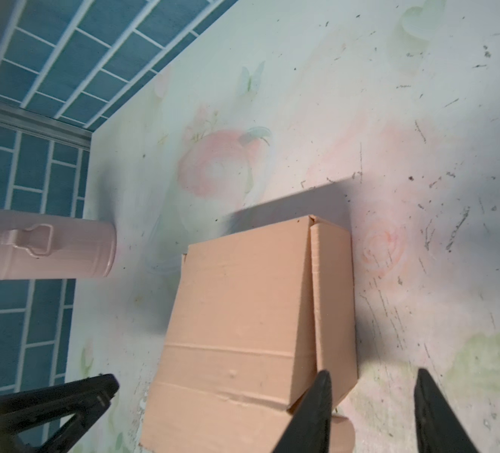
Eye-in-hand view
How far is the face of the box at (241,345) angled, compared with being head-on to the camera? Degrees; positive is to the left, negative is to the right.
54
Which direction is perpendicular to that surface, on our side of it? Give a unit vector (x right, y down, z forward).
x=-0.78, y=-0.33, z=-0.53
